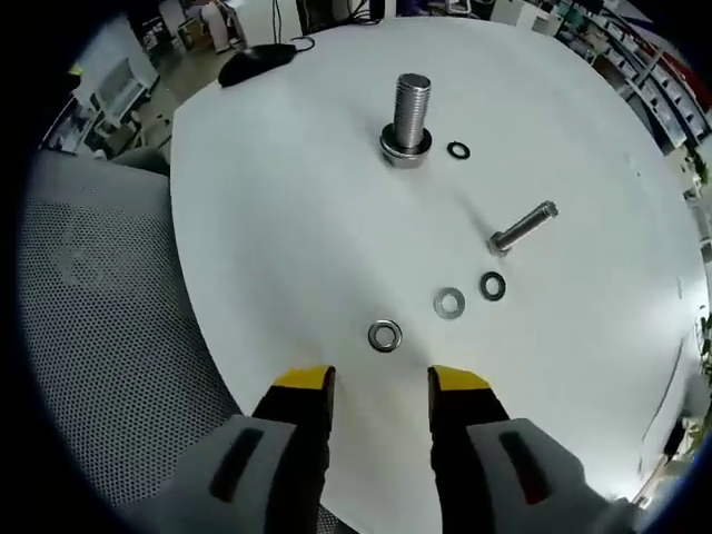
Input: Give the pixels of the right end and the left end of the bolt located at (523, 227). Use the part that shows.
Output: (555, 204) and (490, 250)
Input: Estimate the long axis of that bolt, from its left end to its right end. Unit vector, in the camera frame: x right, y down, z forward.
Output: [-0.09, -0.22, -0.97]
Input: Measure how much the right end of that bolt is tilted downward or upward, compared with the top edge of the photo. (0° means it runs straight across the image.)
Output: upward by 36 deg
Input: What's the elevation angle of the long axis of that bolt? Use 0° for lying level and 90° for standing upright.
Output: 89 deg
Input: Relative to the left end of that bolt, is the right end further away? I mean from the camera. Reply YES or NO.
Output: NO
